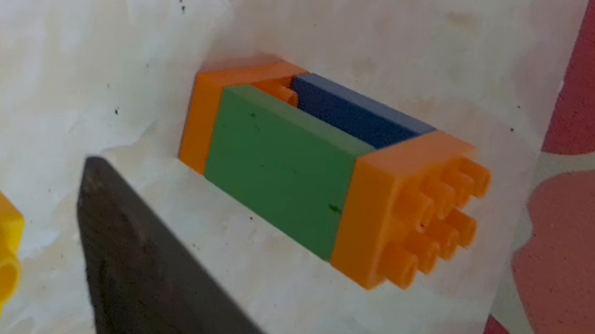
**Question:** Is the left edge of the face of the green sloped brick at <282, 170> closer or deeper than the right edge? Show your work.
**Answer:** Normal (right, down, forward): x=-0.46, y=0.18, z=-0.87
Result: deeper

